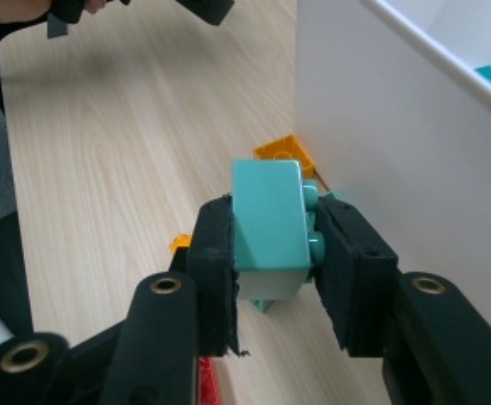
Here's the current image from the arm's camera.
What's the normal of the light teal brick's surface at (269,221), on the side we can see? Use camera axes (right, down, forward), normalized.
(0.01, -0.44, -0.90)
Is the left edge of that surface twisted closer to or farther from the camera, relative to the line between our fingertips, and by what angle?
1 degree farther
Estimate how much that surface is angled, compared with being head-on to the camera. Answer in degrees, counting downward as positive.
-23
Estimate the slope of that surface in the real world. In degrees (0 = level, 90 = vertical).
6 degrees
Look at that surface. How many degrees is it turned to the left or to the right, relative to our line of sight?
4 degrees right
